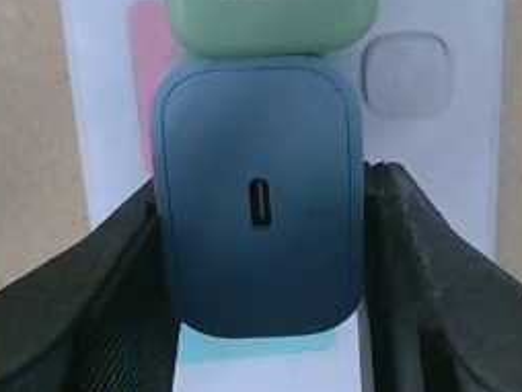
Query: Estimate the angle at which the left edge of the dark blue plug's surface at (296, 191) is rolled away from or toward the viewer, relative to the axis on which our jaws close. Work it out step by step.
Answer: Normal (right, down, forward): (-0.03, 0.41, -0.91)
Line between the fingertips: (1.00, 0.01, -0.07)
Result: Toward by 2 degrees.
